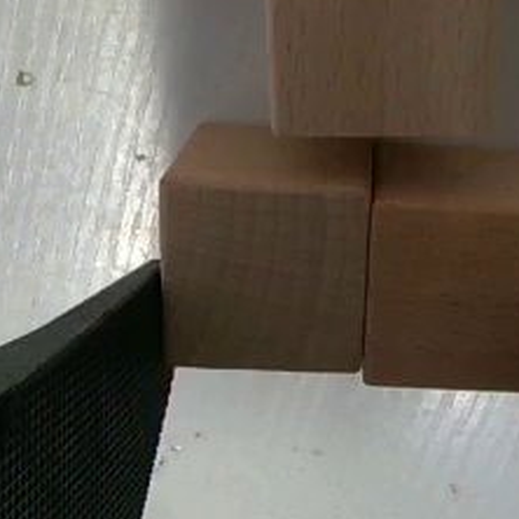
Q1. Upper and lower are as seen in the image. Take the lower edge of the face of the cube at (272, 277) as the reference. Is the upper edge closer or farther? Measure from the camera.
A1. closer

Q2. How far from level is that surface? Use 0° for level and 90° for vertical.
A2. 2 degrees

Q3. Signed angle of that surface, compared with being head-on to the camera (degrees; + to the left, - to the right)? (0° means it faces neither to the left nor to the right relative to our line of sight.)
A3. 9

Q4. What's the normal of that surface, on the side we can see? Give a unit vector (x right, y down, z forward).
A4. (-0.16, 0.41, -0.90)

